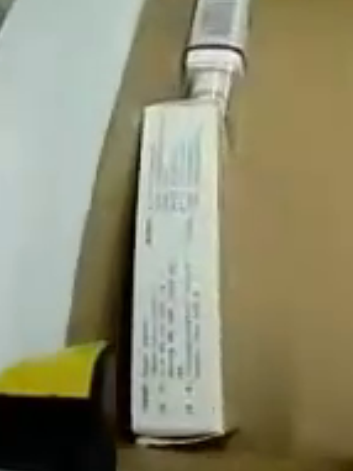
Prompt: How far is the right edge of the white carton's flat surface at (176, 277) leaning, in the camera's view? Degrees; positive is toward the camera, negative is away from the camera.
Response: 8

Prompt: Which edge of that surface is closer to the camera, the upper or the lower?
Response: Lower.

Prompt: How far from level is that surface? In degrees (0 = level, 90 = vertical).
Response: 2 degrees.

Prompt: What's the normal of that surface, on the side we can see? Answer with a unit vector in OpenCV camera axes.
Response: x=-0.13, y=-0.35, z=-0.93

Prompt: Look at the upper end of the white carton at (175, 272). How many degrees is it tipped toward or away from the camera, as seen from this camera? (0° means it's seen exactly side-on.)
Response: Away by 19 degrees.

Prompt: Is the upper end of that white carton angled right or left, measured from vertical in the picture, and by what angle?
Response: Left by 2 degrees.

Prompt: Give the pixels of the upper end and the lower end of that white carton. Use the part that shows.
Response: (174, 101) and (183, 442)

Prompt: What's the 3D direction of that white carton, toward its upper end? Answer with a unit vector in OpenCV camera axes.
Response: x=-0.01, y=-0.93, z=0.36

